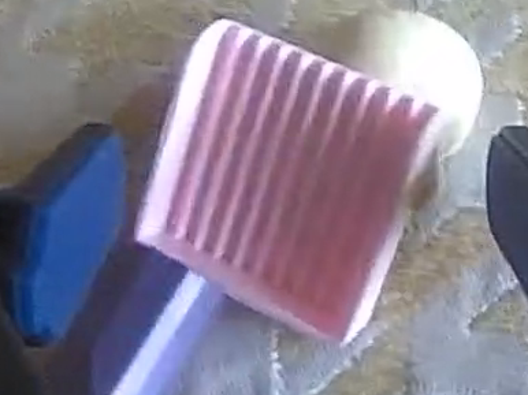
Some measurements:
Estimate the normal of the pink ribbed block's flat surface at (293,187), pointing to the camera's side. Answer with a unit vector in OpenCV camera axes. (-0.20, 0.21, -0.96)
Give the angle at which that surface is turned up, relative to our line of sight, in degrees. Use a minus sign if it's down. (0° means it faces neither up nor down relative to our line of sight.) -12
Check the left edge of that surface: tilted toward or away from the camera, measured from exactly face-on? Away.
